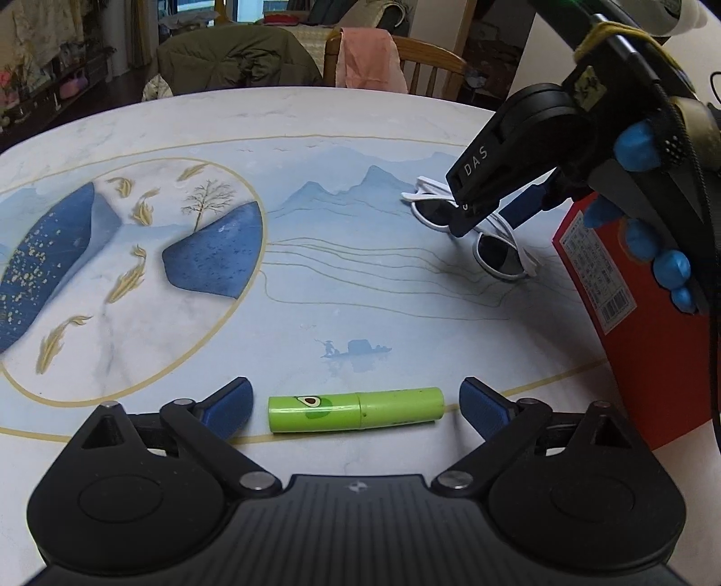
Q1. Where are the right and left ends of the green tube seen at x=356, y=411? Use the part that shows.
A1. x=444, y=402 and x=268, y=415

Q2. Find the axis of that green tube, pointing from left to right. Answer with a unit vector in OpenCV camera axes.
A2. (0.98, -0.02, 0.17)

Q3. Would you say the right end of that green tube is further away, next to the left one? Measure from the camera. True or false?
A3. true

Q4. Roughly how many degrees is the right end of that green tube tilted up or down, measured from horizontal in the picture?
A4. up by 4 deg

